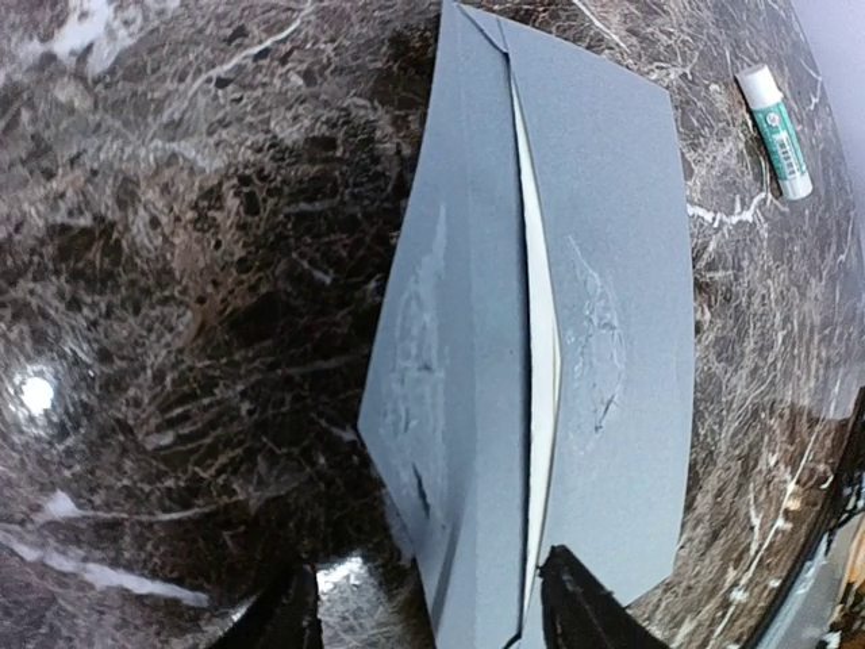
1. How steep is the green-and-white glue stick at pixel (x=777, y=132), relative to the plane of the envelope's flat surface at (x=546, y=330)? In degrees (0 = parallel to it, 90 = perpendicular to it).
1°
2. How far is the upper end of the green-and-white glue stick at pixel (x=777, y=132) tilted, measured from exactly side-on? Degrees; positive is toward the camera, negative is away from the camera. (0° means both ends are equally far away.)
17
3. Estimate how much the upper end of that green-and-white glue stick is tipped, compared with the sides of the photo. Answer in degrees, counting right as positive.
-21
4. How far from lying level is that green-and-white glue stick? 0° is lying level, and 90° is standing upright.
0°
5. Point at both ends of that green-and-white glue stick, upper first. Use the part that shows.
(x=750, y=67) and (x=800, y=198)
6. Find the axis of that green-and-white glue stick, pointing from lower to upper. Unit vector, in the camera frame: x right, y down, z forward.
(-0.55, -0.77, -0.30)
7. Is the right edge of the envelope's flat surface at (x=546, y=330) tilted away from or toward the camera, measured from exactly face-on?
away
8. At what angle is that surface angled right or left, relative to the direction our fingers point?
28° right
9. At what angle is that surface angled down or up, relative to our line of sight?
1° down
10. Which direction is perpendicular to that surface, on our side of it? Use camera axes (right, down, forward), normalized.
(0.45, 0.00, -0.89)
